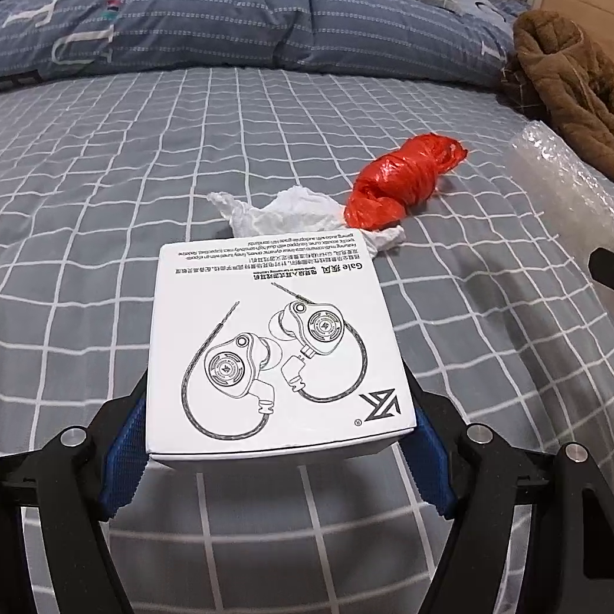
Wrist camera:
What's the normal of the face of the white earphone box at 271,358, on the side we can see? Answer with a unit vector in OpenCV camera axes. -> (0.07, -0.51, -0.85)
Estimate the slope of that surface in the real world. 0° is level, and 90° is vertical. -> 9 degrees.
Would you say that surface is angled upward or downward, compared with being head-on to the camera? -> Up.
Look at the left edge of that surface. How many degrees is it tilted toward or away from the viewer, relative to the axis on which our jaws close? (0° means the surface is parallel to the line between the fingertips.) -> 1 degree away.
